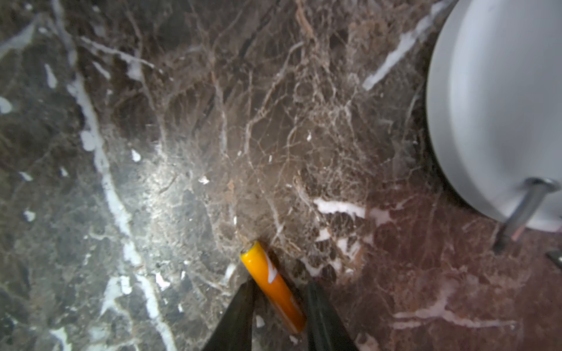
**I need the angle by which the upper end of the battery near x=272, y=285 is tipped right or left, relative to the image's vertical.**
34 degrees left

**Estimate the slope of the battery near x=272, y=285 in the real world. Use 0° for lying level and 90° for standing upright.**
3 degrees

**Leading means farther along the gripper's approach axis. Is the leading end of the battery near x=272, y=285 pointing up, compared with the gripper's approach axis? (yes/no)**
yes

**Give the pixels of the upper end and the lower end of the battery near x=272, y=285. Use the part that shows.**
x=246, y=247 and x=302, y=329

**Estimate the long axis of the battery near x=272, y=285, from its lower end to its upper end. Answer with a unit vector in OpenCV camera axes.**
(-0.57, -0.82, -0.05)

